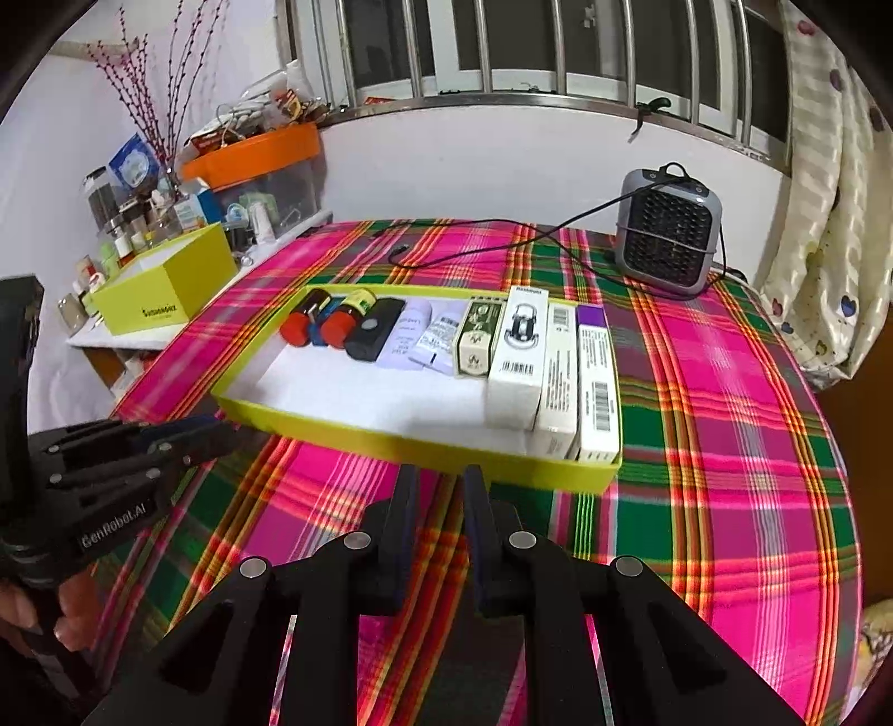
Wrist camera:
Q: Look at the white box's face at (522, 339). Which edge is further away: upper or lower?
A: upper
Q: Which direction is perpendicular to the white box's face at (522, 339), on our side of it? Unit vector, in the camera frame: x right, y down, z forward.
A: x=-0.01, y=-0.74, z=-0.67
